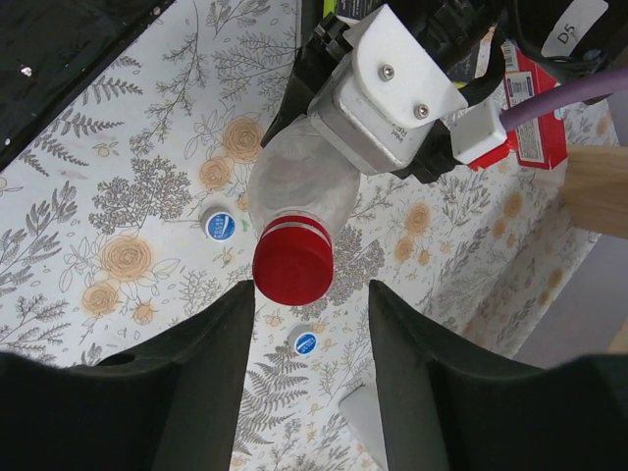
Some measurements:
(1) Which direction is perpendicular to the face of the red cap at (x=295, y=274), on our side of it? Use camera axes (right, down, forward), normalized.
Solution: [0.09, 0.41, -0.91]
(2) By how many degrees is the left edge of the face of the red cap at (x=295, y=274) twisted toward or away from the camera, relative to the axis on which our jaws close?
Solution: 6 deg toward the camera
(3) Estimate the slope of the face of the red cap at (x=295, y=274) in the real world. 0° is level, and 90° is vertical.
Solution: 23 deg
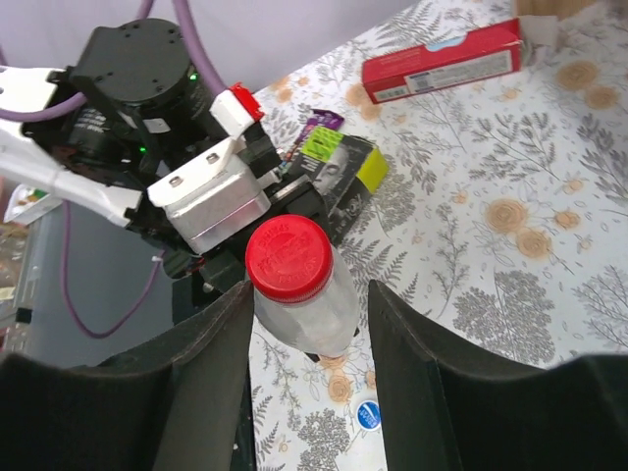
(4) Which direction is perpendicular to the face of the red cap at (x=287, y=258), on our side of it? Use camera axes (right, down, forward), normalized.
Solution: [-0.16, -0.46, -0.87]
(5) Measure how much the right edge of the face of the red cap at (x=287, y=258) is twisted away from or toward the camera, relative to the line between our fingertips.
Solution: 9 deg toward the camera
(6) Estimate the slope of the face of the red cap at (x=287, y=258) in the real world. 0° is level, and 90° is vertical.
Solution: 18 deg
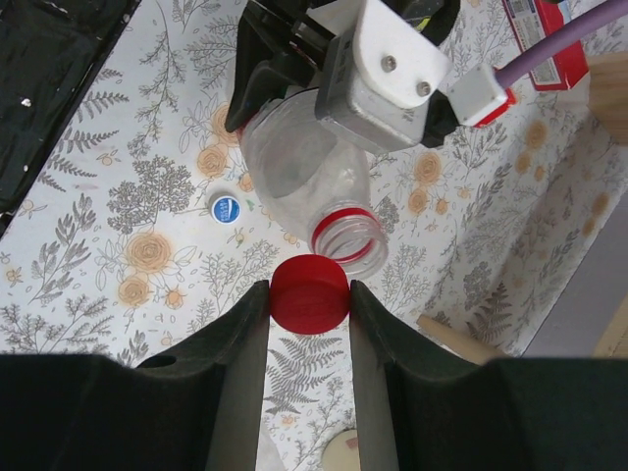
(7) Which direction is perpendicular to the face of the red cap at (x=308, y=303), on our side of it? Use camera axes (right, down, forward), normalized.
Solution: [0.04, 0.51, -0.86]
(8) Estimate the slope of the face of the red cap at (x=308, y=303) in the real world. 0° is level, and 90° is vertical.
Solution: 25 deg
